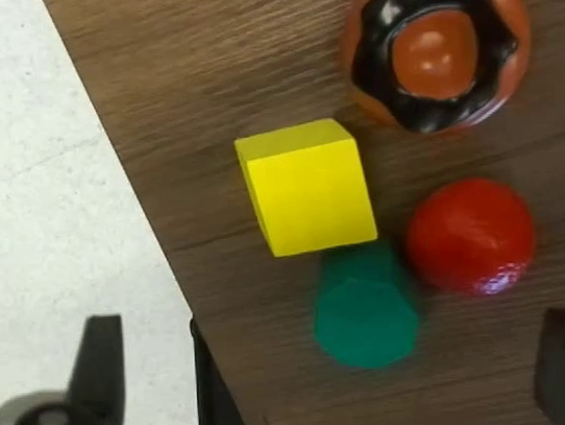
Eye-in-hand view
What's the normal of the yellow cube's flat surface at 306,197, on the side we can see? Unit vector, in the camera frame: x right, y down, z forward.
(-0.10, 0.43, -0.90)
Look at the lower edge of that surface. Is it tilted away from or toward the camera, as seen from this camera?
Away.
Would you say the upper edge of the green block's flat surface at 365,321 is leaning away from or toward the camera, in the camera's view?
Toward.
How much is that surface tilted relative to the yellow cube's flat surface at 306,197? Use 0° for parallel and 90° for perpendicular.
3°.
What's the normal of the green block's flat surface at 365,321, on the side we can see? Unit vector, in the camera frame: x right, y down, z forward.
(-0.14, 0.41, -0.90)
